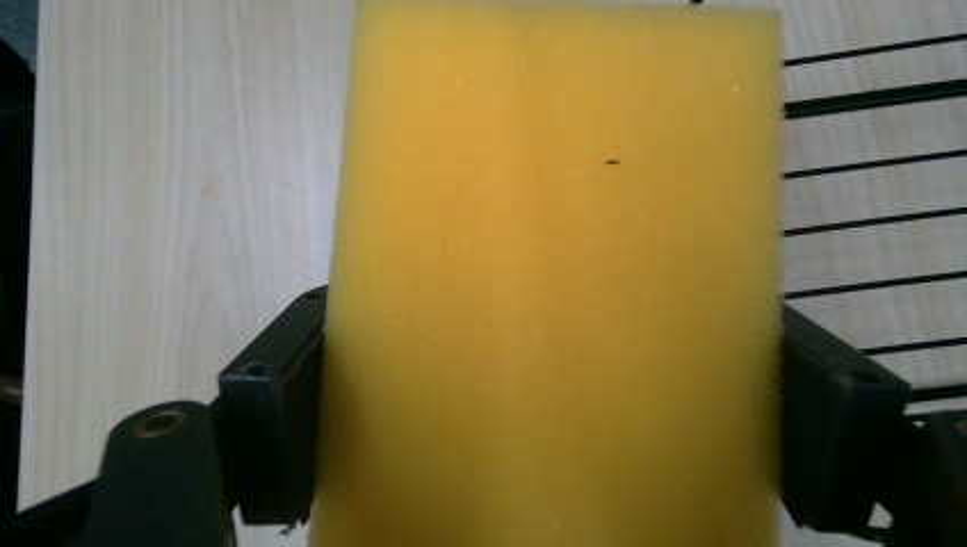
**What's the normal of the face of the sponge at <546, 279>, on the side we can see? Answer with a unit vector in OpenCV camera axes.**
[-0.01, -0.05, -1.00]

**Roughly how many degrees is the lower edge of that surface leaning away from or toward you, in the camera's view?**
2° toward

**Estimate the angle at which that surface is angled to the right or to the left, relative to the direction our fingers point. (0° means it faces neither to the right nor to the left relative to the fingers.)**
1° left

